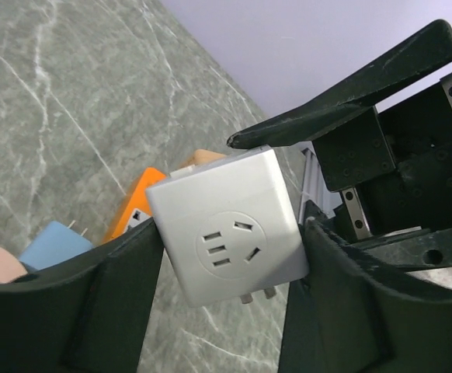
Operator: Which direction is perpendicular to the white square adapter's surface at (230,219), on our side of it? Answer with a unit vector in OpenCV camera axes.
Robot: (-0.05, 0.16, -0.99)
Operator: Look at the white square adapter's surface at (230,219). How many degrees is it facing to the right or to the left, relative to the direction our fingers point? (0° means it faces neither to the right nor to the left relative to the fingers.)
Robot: 3° right
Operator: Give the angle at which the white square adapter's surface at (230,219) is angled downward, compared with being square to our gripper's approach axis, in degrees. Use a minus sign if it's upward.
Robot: -41
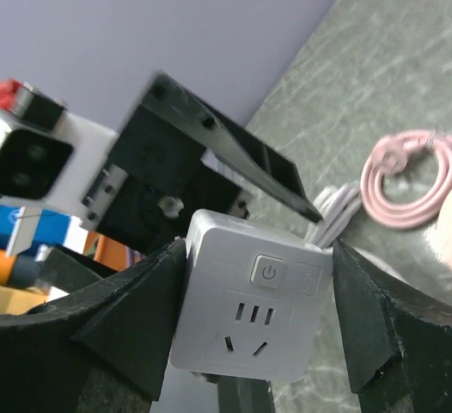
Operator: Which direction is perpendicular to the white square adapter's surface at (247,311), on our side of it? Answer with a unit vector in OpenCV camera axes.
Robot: (0.06, 0.01, -1.00)
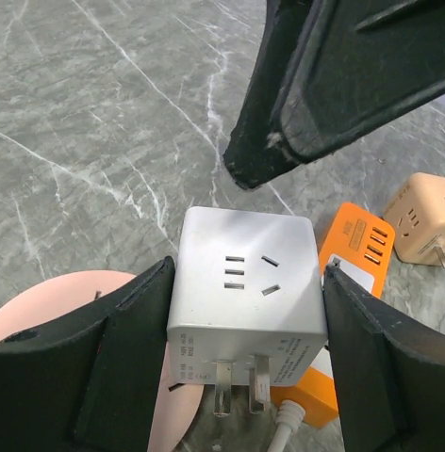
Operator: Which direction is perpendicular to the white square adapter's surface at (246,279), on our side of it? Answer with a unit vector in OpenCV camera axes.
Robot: (0.06, -0.62, -0.78)
